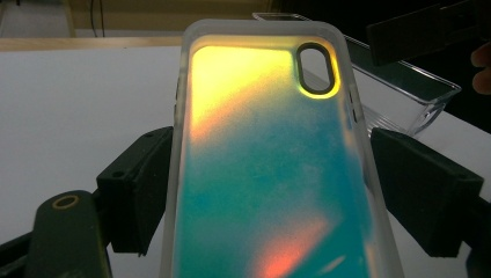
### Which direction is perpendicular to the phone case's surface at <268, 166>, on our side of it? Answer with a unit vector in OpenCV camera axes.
(-0.01, -0.34, -0.94)

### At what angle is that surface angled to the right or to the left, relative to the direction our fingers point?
Left by 1°.

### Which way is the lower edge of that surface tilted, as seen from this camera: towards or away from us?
Towards.

